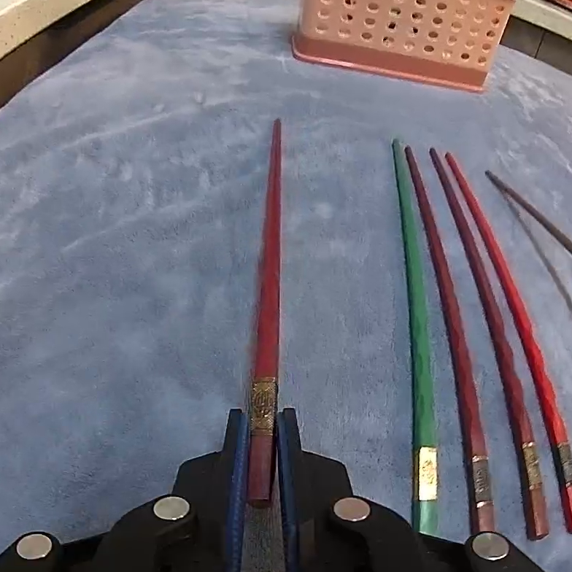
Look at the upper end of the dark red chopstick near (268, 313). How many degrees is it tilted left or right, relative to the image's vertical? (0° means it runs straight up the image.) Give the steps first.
Ends: upper (276, 119); lower (259, 506)
Result: right by 2 deg
